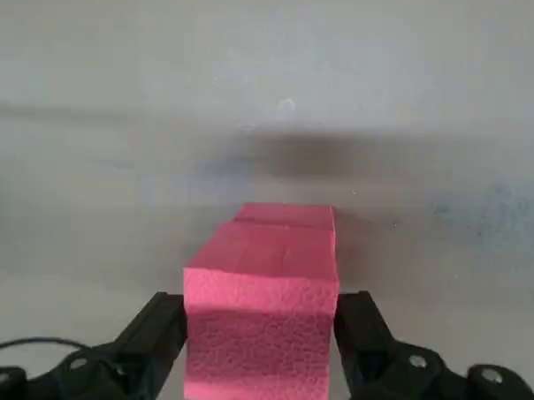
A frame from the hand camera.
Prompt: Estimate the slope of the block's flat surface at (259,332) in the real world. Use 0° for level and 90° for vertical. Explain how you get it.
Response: Normal (right, down, forward): (-0.16, 0.14, -0.98)
Up: (-0.13, 0.22, -0.97)
Result: 5 deg

